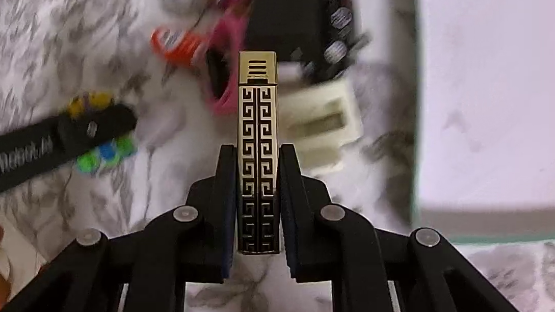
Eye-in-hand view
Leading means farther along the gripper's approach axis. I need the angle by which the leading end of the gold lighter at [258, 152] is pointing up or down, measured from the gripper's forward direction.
55° up
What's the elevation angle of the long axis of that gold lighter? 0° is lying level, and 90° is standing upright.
2°
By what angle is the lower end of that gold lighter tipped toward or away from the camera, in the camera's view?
6° toward the camera
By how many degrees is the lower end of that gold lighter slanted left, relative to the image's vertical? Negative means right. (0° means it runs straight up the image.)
-1
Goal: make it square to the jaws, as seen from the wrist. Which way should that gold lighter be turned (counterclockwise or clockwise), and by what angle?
Turn it 1° clockwise
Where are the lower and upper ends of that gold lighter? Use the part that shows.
[259, 254] and [256, 51]
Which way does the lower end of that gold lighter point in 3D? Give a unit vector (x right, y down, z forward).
[0.03, 1.00, -0.08]
